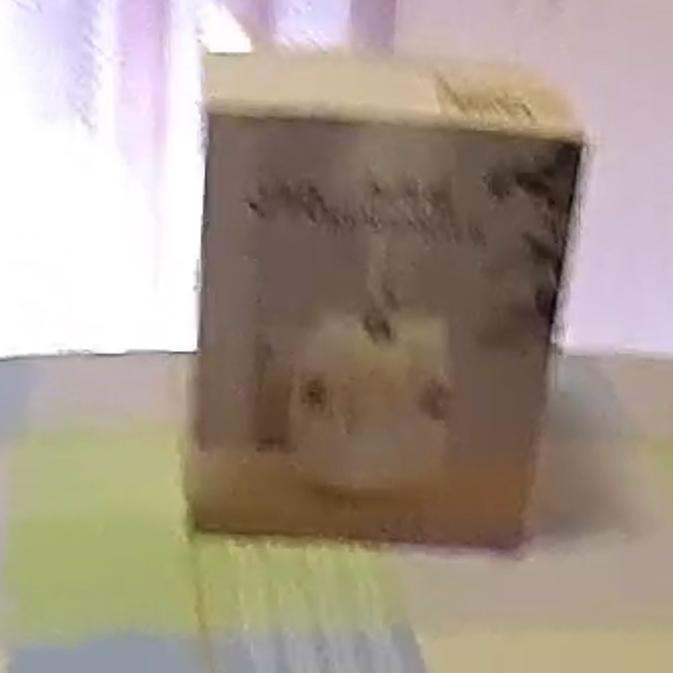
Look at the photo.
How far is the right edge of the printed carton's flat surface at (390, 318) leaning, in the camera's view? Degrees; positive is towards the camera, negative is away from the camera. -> -6
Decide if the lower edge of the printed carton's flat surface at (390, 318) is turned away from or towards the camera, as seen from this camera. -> away
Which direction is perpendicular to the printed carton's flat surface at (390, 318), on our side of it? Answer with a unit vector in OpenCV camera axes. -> (0.07, 0.36, -0.93)
